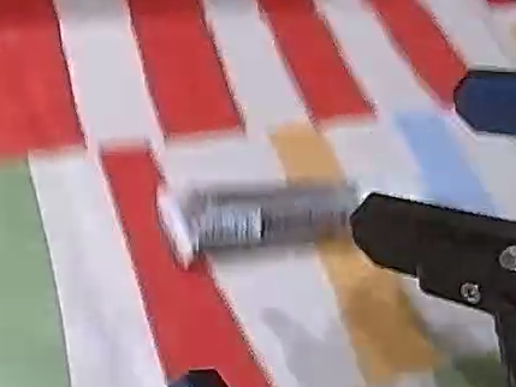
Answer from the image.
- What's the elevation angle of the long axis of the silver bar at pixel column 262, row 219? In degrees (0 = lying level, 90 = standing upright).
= 2 degrees
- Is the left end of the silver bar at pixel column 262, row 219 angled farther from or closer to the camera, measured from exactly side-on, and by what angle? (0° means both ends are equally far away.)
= closer to the camera by 24 degrees
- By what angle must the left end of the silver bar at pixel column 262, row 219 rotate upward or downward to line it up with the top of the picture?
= turn it upward by 5 degrees
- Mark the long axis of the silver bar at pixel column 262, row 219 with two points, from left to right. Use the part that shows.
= column 159, row 227 and column 364, row 210
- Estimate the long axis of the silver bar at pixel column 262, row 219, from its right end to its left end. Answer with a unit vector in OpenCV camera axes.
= (-0.92, 0.06, -0.39)
